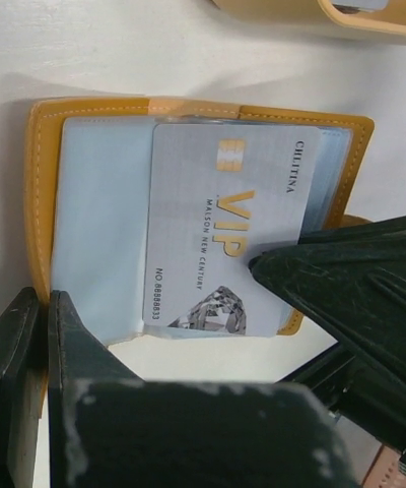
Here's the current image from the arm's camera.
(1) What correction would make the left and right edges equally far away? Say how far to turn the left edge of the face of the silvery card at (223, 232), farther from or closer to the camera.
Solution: Turn it farther from the camera by 21°.
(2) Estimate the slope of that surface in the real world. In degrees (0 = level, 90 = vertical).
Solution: 33°.
